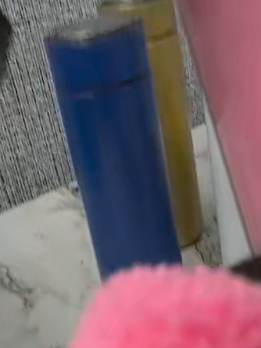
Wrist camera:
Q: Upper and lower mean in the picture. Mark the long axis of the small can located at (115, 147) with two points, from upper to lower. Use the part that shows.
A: (92, 17) and (138, 272)
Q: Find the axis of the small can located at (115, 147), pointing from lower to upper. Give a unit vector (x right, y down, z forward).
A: [-0.16, -0.89, -0.42]
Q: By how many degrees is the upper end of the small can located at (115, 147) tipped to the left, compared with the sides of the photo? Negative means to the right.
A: 10
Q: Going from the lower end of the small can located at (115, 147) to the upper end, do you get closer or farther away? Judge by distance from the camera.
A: closer
